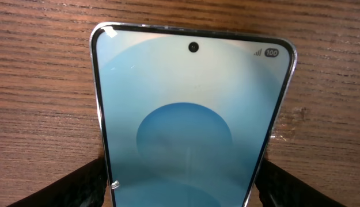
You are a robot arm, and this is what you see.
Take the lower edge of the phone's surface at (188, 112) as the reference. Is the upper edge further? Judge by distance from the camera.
no
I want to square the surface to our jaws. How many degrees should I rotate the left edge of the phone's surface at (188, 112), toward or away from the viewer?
0°
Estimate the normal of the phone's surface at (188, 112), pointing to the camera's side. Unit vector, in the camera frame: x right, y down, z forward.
x=-0.03, y=0.42, z=-0.91
